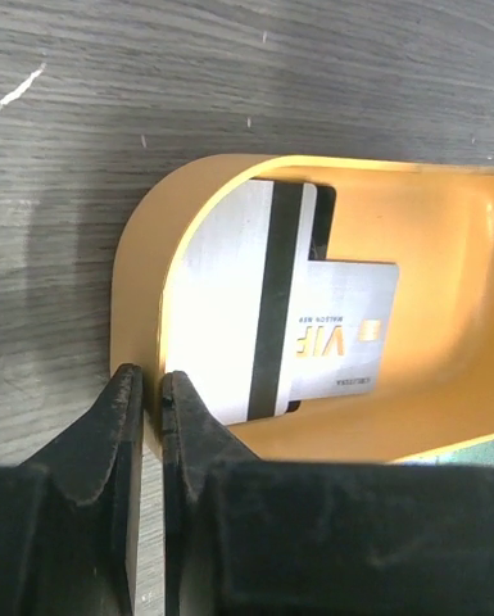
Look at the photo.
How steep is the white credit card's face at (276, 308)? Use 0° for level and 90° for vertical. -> 7 degrees
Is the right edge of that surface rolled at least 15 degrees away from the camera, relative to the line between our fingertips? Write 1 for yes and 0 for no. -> 1
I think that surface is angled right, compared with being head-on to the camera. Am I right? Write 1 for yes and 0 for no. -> 1
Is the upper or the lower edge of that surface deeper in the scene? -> The lower edge
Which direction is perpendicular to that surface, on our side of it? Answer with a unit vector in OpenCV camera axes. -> (0.60, 0.26, -0.76)
